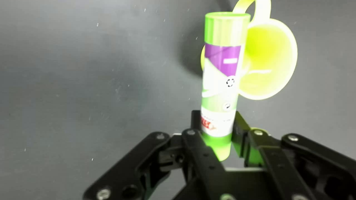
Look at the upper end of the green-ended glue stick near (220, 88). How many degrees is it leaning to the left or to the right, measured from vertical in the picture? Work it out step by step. Ends: upper (228, 12); lower (214, 159)
Result: 5° right.
